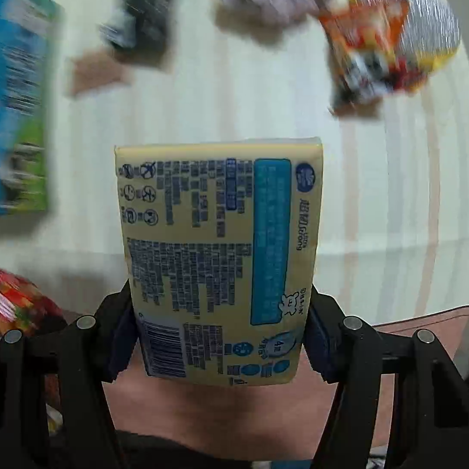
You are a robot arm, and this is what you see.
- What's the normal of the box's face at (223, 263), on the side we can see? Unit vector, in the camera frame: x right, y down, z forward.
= [0.00, 0.33, -0.94]
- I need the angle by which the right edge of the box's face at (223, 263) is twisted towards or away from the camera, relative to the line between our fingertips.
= 3 deg towards.
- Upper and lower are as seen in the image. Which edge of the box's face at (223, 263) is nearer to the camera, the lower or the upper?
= Upper.
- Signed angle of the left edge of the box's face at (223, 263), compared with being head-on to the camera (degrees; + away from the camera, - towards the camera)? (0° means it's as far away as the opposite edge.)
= 2
